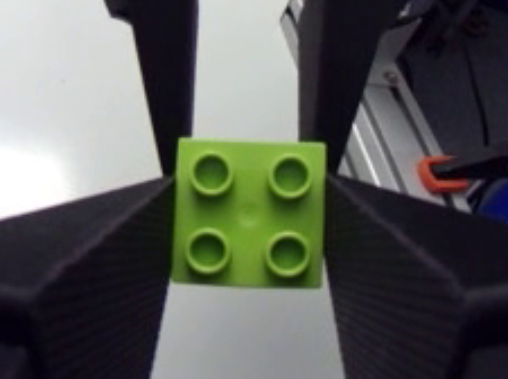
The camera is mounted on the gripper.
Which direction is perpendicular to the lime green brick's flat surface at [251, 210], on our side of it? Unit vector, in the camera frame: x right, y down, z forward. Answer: [-0.01, -0.02, -1.00]
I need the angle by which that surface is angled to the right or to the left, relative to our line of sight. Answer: 1 degree left.
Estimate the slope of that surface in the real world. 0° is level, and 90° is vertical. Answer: 38 degrees.
